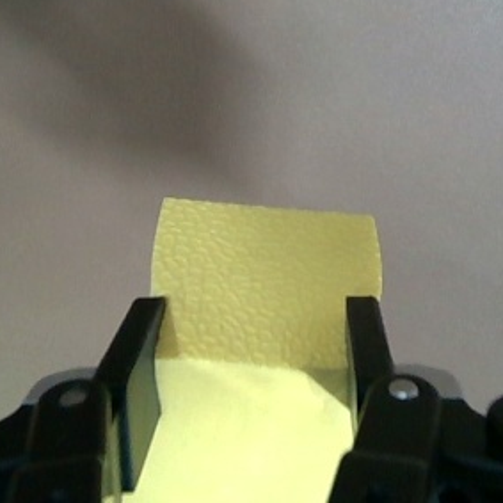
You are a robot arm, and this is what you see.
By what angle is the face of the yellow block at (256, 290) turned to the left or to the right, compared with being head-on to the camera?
5° to the right
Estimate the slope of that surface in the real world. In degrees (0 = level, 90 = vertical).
81°
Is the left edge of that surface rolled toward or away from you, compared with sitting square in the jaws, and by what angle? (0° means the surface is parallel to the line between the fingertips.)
7° toward me
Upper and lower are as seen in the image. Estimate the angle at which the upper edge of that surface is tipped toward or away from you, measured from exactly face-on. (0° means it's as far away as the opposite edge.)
41° away from me
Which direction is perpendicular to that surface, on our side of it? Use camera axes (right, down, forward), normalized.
x=0.07, y=-0.70, z=-0.71
